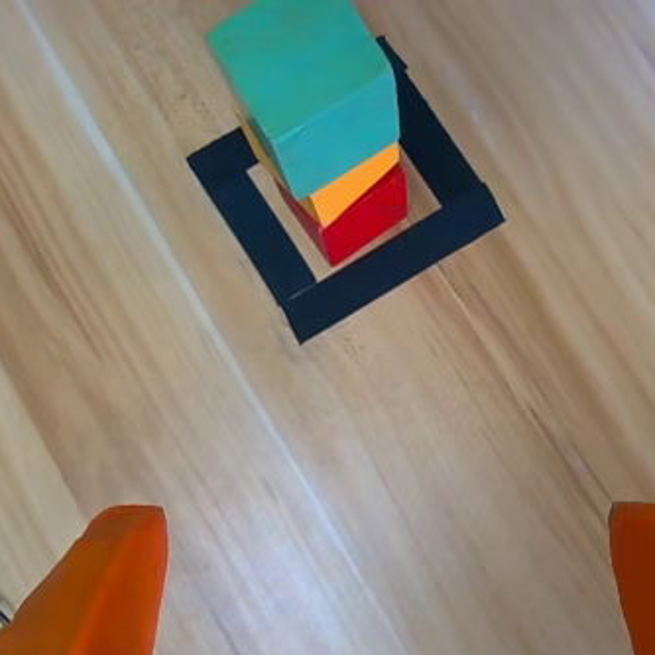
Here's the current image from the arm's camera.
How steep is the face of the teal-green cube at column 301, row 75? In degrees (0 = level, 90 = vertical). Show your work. Normal (right, down, forward): x=-0.13, y=-0.27, z=-0.95
Up: x=-0.14, y=-0.28, z=-0.95
Result: 1 degree
